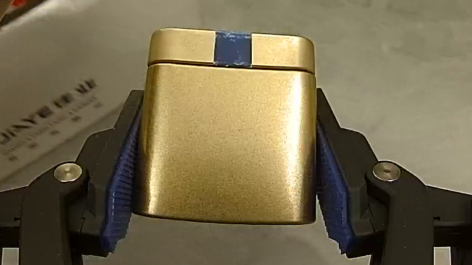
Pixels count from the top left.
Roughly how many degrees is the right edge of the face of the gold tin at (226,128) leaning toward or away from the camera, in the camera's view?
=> 1° toward
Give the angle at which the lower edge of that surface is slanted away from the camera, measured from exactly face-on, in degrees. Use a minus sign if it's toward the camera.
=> -7
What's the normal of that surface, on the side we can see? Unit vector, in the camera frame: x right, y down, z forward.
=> x=0.00, y=-0.11, z=-0.99
